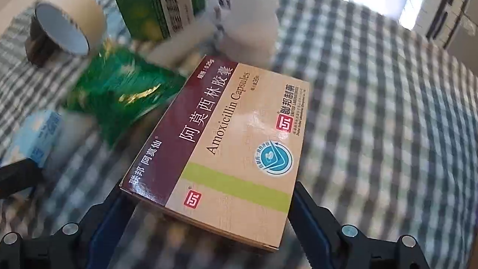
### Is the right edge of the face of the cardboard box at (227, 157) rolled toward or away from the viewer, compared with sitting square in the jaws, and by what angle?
3° toward

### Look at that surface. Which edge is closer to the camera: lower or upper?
lower

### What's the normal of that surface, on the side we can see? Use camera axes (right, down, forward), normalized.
x=0.05, y=-0.56, z=-0.83

